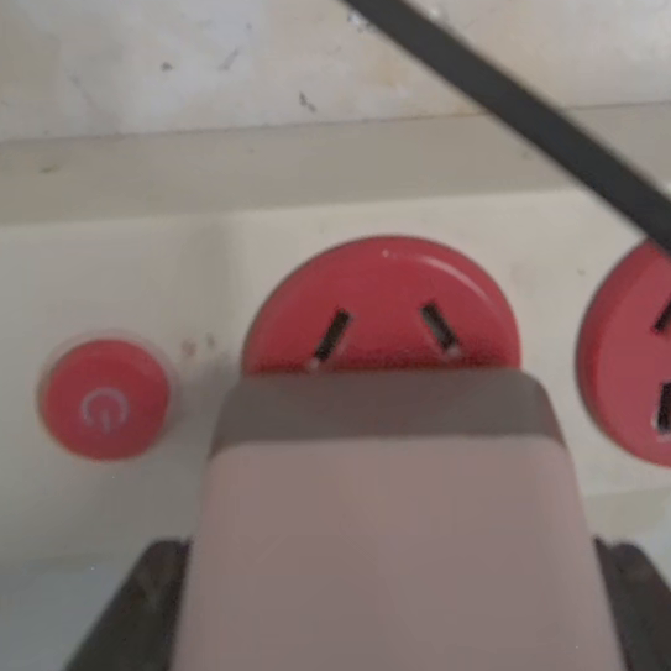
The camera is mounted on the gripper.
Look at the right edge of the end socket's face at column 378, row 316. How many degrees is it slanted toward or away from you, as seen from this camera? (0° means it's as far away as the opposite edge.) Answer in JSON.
{"direction": "away", "degrees": 6}
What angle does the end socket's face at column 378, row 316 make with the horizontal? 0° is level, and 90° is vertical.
4°
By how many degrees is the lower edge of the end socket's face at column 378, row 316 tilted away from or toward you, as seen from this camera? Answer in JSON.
{"direction": "away", "degrees": 33}
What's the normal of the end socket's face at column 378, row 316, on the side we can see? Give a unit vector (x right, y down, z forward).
[0.05, 0.56, -0.83]
